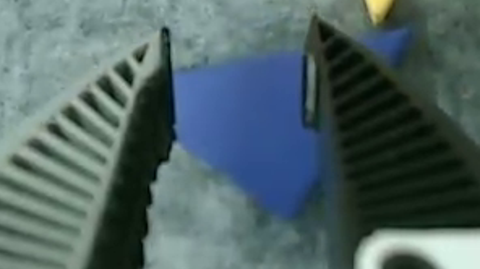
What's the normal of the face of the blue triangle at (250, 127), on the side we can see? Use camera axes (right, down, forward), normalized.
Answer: (-0.14, -0.06, -0.99)
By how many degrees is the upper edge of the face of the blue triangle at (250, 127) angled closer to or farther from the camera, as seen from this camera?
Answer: farther by 4 degrees
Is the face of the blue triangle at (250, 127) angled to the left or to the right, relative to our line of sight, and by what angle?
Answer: left by 7 degrees
